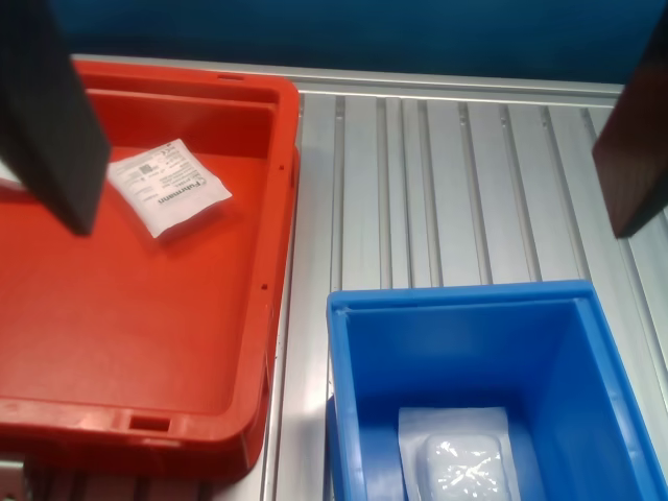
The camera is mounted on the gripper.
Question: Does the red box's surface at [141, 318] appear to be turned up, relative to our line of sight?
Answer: yep

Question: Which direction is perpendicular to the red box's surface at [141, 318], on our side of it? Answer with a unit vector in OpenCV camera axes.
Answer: (0.07, -0.57, -0.82)

